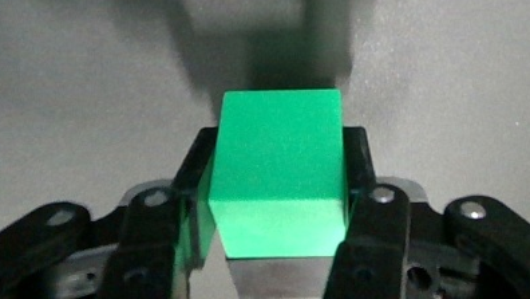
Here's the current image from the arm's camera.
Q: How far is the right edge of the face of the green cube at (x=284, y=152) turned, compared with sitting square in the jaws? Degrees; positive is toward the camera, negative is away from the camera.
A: -1
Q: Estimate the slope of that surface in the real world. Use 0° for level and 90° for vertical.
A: 84 degrees.
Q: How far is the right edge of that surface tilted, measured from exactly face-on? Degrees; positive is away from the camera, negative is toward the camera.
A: -4
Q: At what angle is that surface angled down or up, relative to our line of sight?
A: 30 degrees up.
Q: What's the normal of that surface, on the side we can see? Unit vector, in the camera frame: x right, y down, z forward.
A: [-0.08, -0.50, -0.86]
